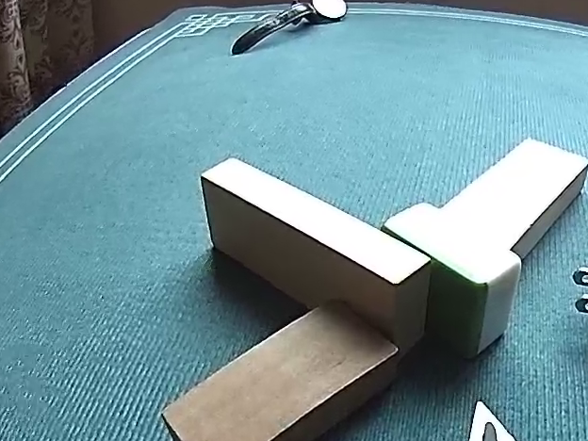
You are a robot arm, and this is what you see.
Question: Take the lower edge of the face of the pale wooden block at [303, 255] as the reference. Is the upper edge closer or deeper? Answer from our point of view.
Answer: closer

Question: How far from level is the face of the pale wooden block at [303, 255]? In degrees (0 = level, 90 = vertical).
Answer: 89°

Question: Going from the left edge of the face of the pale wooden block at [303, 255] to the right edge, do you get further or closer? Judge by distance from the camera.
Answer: closer

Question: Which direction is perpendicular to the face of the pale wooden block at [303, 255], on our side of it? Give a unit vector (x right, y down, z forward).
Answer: x=-0.75, y=0.41, z=-0.52

